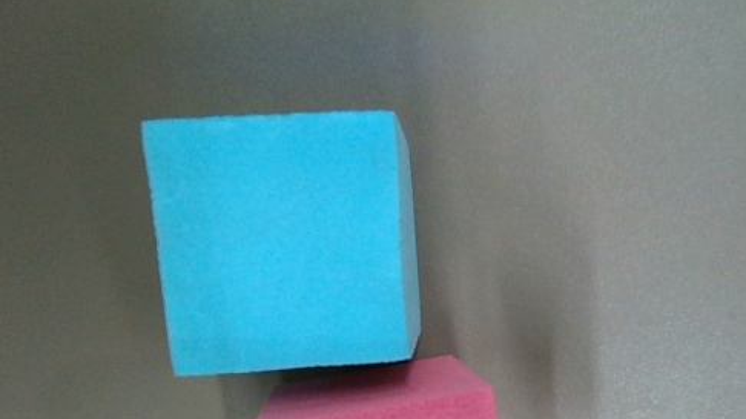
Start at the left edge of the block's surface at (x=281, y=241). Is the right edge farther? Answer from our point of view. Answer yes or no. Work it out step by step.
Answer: Normal (right, down, forward): (-0.13, -0.06, -0.99)
Result: No.
